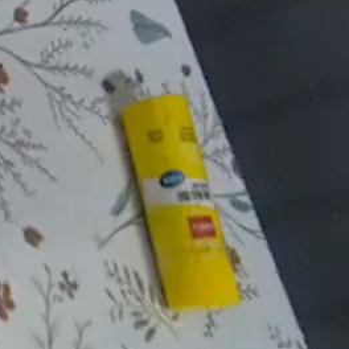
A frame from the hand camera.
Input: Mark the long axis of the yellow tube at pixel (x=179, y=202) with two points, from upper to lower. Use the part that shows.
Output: (x=152, y=97) and (x=206, y=310)
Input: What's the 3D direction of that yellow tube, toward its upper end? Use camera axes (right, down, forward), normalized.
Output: [-0.21, -0.96, 0.18]
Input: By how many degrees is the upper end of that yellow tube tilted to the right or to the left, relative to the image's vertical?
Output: 14° left
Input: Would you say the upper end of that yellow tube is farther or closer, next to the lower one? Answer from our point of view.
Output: farther
